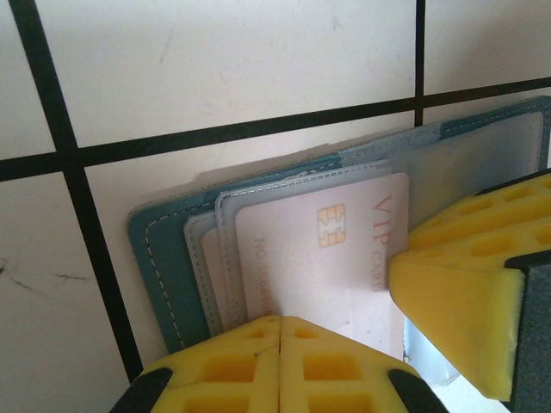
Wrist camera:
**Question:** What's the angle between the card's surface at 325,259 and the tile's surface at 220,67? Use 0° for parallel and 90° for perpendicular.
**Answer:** 4 deg.

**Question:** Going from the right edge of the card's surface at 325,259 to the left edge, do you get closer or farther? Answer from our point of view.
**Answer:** Closer.

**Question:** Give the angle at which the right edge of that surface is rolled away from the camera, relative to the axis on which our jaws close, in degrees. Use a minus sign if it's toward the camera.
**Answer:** 24

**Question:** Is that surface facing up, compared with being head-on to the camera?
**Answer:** No.

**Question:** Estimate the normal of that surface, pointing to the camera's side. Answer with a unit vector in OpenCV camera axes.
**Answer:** [0.41, 0.20, -0.89]

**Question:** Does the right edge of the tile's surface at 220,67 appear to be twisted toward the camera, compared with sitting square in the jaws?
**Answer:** No.

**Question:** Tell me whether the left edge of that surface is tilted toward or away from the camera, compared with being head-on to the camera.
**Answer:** Toward the camera.

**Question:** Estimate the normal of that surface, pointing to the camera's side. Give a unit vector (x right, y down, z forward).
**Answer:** [0.46, 0.23, -0.86]

